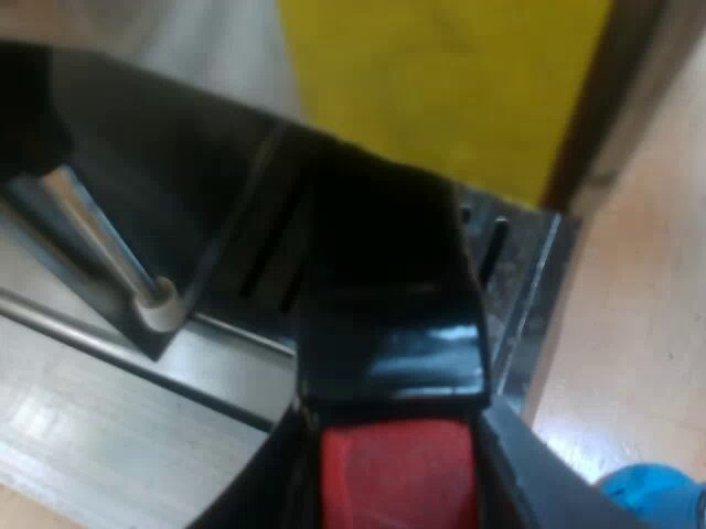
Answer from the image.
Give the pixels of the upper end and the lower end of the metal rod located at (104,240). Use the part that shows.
(50,172) and (155,304)
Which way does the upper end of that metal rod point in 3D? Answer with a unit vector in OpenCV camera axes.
x=0.00, y=-0.41, z=-0.91
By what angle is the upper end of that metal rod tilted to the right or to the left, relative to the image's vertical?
38 degrees left
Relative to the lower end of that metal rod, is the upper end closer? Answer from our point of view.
yep
